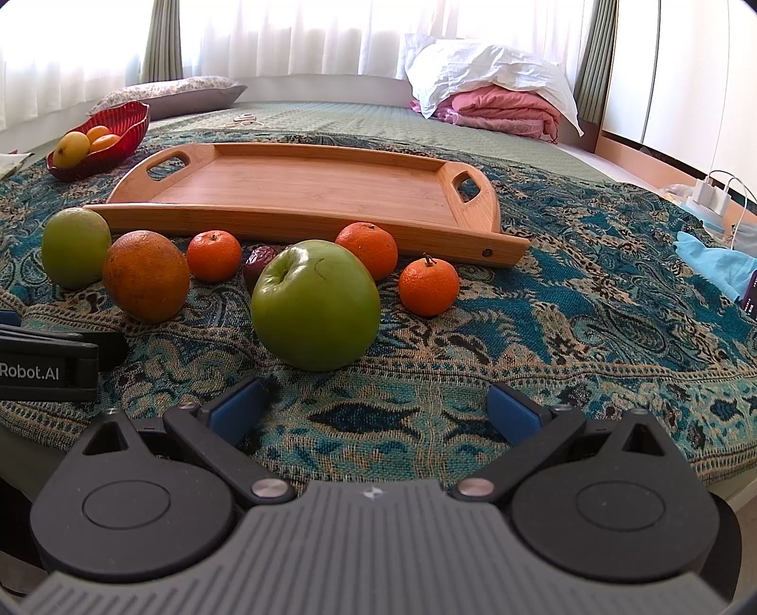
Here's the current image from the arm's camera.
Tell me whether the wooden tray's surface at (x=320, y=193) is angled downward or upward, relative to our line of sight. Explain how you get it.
Normal (right, down, forward): (0.11, -0.81, -0.58)
Result: Up.

